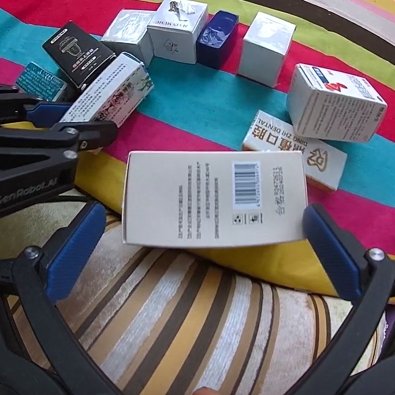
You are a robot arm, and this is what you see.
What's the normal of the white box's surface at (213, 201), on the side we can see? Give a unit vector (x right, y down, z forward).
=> x=-0.04, y=-0.10, z=-0.99
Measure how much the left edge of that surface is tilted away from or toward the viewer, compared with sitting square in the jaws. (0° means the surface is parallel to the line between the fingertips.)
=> 1° away from the viewer
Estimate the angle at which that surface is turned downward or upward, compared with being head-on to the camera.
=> 5° upward
